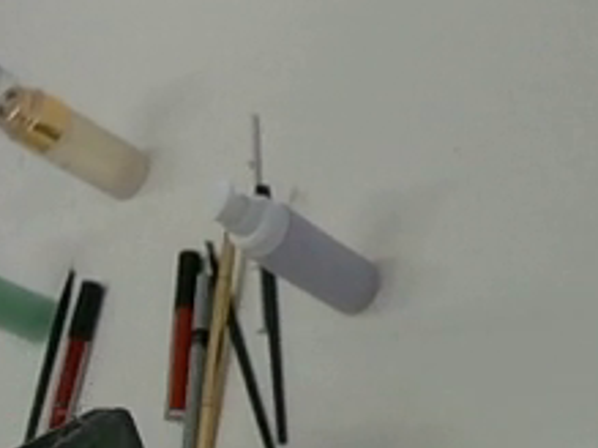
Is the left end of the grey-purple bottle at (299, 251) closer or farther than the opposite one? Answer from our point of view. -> closer
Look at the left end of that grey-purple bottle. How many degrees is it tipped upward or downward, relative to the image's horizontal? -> up by 32°
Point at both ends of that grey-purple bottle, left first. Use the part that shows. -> (221, 202) and (375, 299)
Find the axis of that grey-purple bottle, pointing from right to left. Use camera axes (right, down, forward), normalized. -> [-0.67, -0.44, -0.60]
